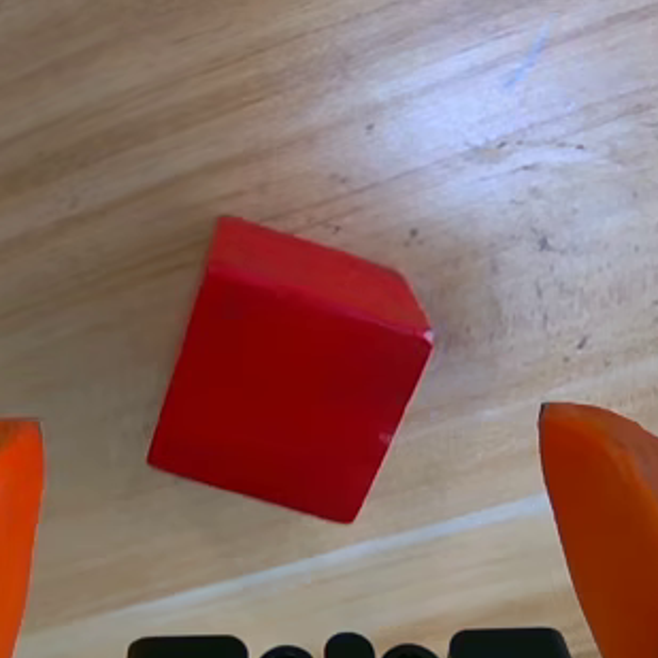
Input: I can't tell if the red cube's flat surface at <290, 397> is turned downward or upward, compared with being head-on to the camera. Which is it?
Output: down
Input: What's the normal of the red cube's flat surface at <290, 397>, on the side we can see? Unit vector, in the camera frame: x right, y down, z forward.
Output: (0.06, 0.36, -0.93)
